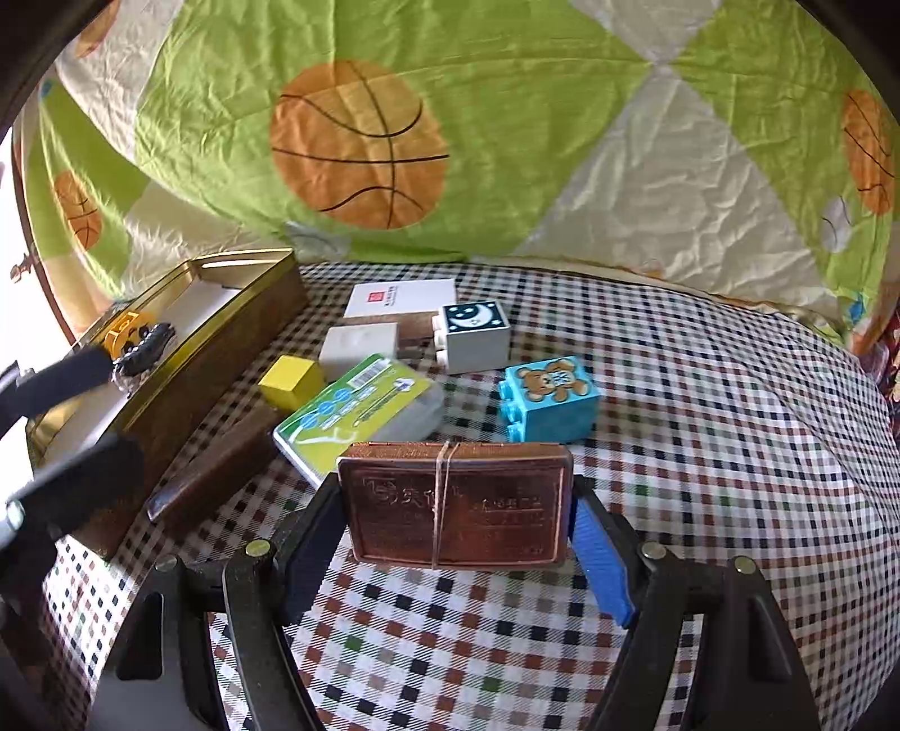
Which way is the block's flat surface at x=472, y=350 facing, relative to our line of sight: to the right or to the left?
Right

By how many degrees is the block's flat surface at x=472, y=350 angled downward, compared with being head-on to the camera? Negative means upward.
35

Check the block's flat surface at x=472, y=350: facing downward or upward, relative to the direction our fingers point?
Down

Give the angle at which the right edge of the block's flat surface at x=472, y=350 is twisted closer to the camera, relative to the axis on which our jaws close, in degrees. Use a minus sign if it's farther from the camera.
-8

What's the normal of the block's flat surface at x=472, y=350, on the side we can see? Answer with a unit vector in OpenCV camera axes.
[0.13, 0.60, -0.79]

